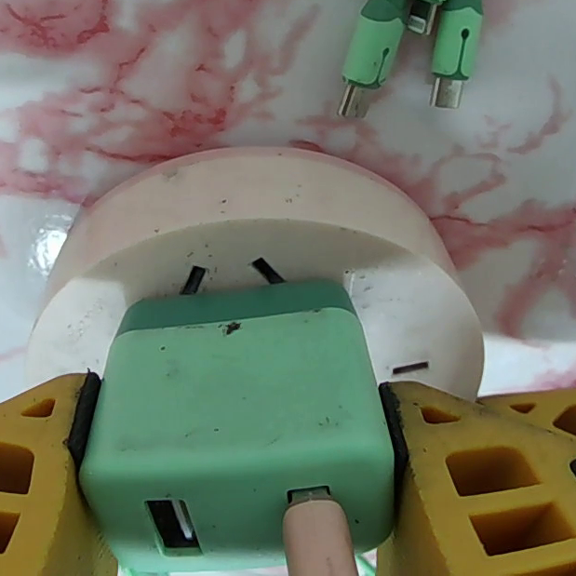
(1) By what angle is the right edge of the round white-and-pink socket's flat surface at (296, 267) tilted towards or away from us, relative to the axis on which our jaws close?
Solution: 1° towards us
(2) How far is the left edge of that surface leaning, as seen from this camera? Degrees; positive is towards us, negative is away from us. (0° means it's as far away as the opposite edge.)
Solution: 8
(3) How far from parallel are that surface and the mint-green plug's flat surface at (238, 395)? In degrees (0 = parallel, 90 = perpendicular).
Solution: 85°
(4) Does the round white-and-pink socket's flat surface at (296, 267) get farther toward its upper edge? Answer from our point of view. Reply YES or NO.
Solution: NO
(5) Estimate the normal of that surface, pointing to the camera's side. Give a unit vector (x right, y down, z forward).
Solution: x=0.10, y=0.60, z=-0.80
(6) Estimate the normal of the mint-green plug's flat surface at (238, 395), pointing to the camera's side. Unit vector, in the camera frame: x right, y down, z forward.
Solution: x=-0.09, y=-0.84, z=-0.53
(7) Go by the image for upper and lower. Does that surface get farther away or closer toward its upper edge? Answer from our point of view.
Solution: farther away
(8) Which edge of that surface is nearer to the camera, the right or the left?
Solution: the right edge
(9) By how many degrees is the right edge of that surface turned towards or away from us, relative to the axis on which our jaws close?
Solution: 8° towards us
